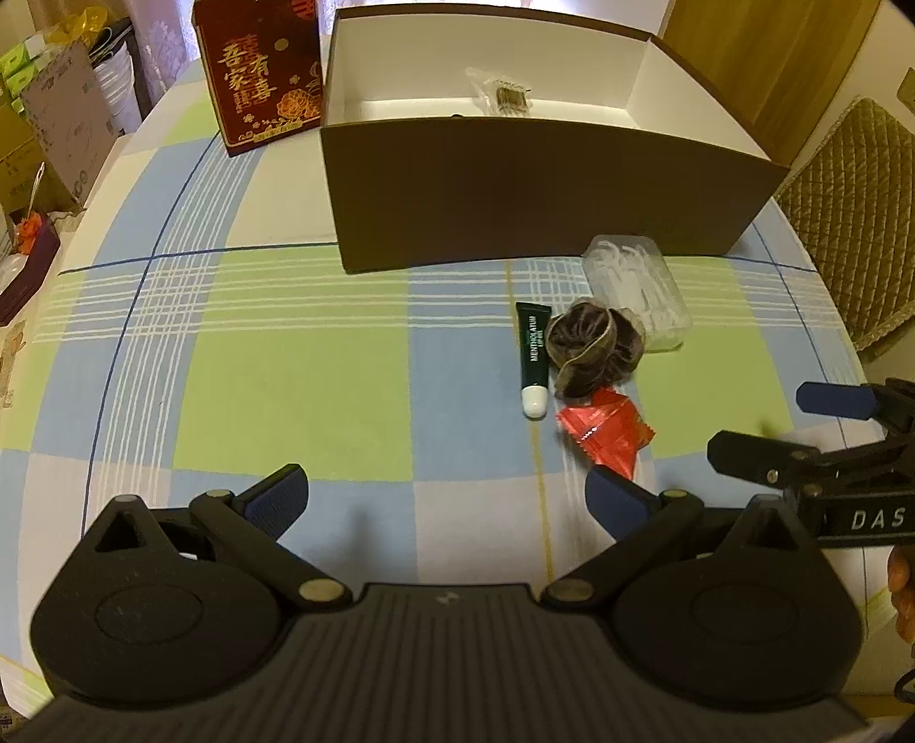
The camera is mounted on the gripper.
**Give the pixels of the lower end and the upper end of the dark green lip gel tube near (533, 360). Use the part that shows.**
(536, 419) and (530, 301)

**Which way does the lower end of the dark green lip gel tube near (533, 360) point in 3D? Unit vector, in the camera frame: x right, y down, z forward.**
[-0.07, 0.83, -0.55]

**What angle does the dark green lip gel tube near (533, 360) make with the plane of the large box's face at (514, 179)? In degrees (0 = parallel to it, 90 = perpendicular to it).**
74°

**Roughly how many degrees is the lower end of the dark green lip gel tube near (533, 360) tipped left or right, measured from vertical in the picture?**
3° right

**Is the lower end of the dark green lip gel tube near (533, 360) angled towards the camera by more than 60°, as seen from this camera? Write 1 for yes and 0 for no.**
0

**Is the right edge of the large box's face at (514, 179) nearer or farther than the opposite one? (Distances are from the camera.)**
Farther

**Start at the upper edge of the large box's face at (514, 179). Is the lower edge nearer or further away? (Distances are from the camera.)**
Further away

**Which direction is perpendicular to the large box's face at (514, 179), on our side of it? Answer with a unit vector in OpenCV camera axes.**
[0.17, 0.90, -0.41]

